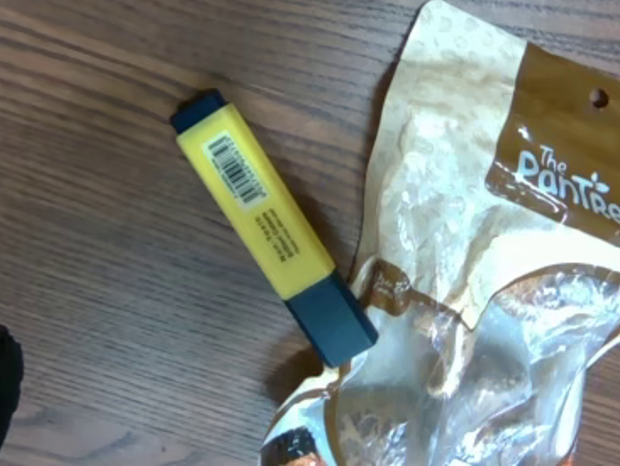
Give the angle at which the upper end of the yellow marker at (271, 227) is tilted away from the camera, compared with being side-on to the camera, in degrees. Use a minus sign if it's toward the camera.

-9

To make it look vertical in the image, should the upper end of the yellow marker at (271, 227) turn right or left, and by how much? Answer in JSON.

{"turn": "right", "degrees": 32}

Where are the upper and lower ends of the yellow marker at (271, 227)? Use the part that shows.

(192, 100) and (353, 358)

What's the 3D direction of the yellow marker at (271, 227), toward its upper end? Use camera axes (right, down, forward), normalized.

x=-0.52, y=-0.83, z=-0.19

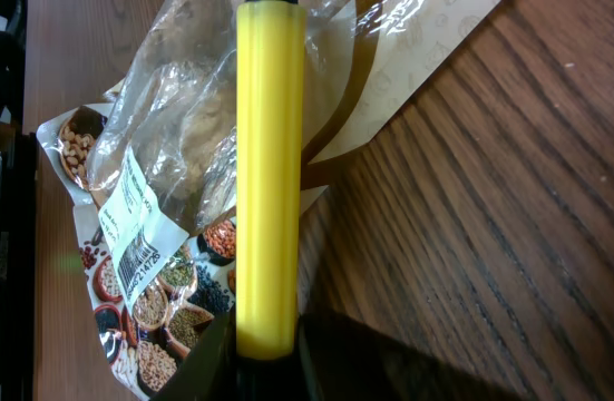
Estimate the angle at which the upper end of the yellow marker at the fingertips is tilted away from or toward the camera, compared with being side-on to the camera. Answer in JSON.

{"direction": "toward", "degrees": 2}

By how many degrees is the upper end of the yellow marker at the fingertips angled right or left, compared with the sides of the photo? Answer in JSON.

{"direction": "right", "degrees": 1}

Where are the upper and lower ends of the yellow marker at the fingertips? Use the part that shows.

(272, 1) and (265, 359)

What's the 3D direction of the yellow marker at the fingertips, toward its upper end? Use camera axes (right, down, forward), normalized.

x=0.03, y=-1.00, z=-0.07

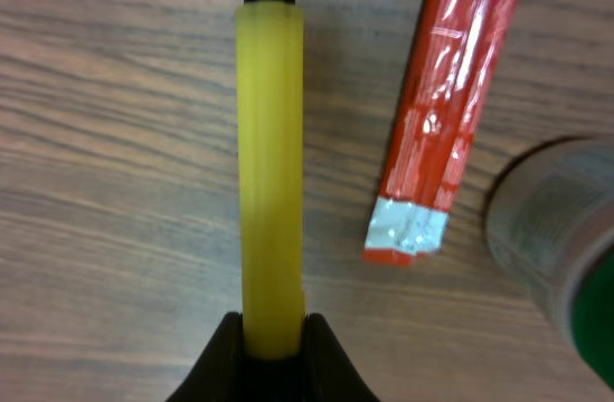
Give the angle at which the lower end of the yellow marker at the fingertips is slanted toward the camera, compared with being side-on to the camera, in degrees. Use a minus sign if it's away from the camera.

-11

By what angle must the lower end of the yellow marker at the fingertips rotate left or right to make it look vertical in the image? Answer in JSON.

{"turn": "left", "degrees": 1}

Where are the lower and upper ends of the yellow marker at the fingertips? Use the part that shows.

(273, 359) and (268, 1)

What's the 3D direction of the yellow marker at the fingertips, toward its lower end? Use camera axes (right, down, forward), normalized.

x=0.00, y=0.98, z=0.20

